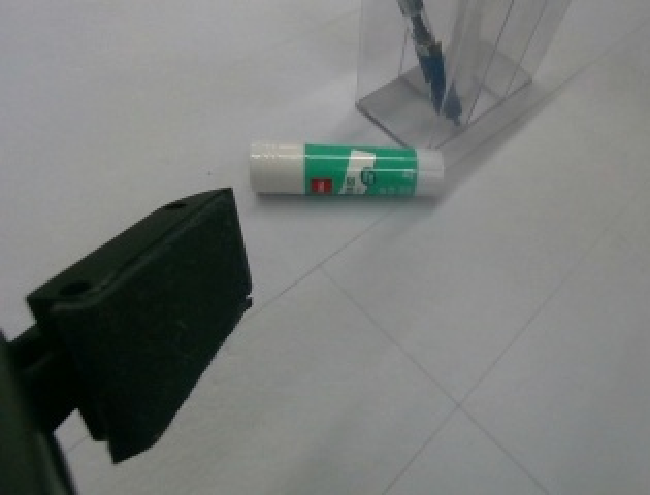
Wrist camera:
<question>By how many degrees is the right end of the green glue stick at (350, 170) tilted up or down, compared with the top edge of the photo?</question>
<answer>2 degrees down</answer>
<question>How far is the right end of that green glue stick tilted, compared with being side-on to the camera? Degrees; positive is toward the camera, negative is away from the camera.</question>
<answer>-5</answer>
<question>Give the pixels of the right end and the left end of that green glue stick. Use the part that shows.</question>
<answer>(442, 174) and (250, 166)</answer>
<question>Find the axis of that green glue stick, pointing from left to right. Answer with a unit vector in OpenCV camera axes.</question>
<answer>x=1.00, y=0.00, z=0.02</answer>
